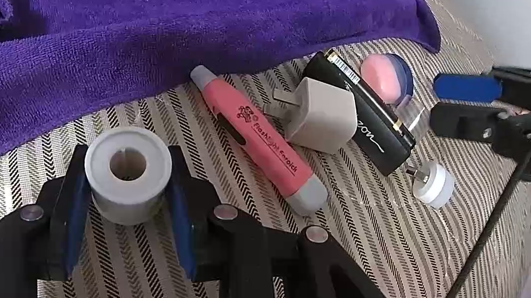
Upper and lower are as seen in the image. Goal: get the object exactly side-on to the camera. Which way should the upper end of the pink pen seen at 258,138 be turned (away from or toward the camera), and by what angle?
Turn it 5 deg toward the camera
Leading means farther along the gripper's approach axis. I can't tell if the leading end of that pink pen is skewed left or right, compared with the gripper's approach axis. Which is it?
Left
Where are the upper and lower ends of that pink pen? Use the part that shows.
194,68 and 318,209
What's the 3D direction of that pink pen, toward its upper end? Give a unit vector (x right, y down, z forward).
[-0.67, -0.74, 0.04]
